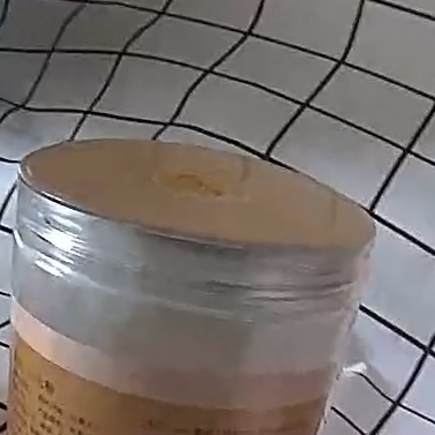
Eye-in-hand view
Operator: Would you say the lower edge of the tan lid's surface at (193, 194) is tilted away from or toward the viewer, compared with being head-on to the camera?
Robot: Toward
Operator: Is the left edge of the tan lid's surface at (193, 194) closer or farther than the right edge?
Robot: Closer
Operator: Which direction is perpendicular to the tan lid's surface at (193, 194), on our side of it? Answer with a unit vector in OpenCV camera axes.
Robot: x=0.15, y=-0.93, z=-0.32
